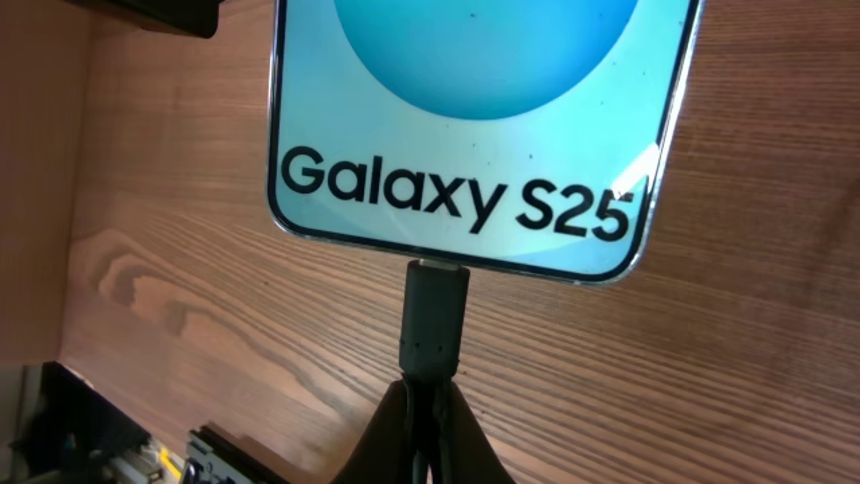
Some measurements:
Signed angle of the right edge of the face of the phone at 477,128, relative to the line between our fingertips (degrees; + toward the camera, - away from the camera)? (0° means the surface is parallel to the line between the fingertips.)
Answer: 9
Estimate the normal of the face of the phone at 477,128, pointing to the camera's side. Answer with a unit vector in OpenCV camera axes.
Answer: [-0.16, 0.18, -0.97]
